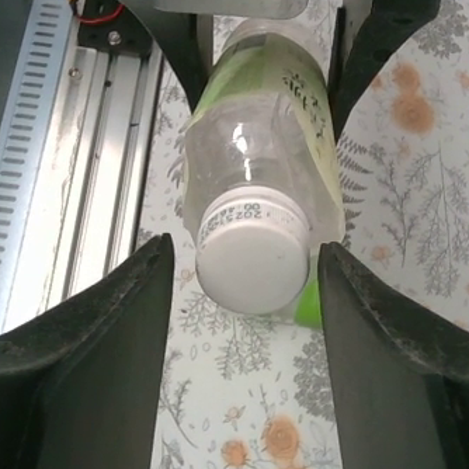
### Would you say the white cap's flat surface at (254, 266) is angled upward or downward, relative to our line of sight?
Downward

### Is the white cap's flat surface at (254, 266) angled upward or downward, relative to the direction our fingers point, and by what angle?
24 degrees upward

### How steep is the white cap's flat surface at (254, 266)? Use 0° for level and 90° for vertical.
47 degrees

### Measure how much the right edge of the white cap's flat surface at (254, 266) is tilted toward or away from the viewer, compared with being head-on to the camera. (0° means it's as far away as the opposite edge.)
0 degrees

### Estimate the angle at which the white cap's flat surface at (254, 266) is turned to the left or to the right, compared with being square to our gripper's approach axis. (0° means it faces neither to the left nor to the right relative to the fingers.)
0 degrees

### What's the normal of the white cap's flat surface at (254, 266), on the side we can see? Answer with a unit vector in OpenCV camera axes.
x=-0.03, y=0.52, z=-0.85

